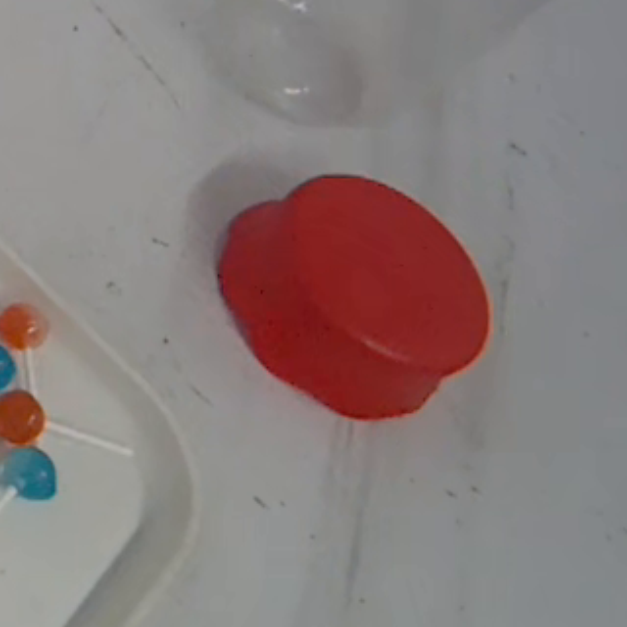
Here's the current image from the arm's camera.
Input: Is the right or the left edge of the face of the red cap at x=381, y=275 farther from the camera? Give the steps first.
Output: Normal (right, down, forward): x=0.61, y=-0.42, z=-0.67
Result: the right edge
